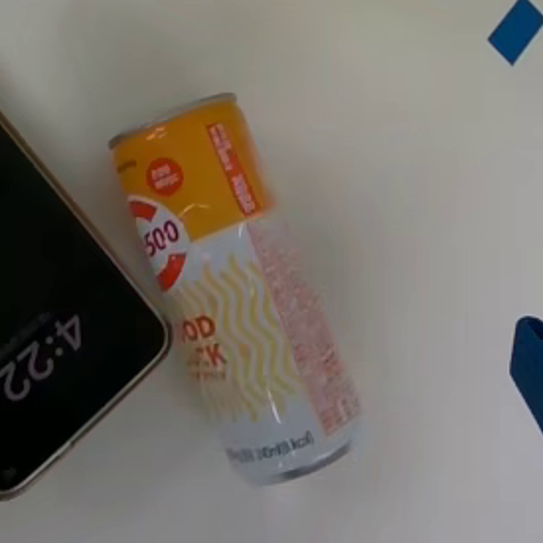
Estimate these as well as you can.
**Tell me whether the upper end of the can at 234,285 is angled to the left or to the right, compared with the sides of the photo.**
to the left

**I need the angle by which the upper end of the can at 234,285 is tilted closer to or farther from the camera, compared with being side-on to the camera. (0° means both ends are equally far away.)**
closer to the camera by 6 degrees

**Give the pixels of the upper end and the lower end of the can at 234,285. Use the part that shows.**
166,113 and 309,472

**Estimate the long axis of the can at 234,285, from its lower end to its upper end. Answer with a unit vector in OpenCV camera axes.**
[-0.37, -0.92, -0.10]

